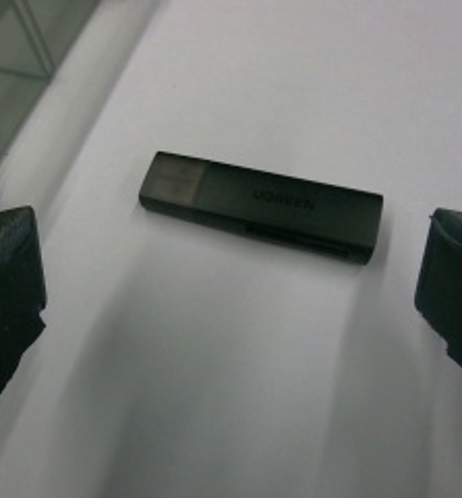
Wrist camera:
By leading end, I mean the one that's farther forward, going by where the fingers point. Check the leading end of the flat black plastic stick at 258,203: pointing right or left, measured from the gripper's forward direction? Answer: Left
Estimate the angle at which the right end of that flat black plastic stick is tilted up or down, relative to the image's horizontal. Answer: Down by 13°
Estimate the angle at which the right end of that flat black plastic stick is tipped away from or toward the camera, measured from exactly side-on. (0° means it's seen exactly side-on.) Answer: Toward the camera by 7°
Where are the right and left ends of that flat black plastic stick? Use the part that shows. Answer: 379,231 and 142,176
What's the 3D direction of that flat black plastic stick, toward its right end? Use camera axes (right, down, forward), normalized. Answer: (0.96, 0.24, -0.15)
